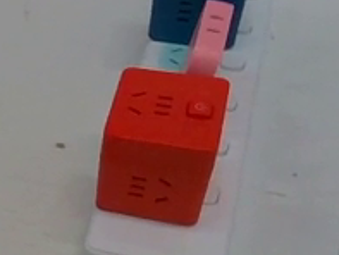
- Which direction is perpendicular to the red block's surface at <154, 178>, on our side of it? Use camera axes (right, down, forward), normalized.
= x=-0.15, y=0.64, z=-0.76
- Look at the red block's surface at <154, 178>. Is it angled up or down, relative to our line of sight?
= Down.
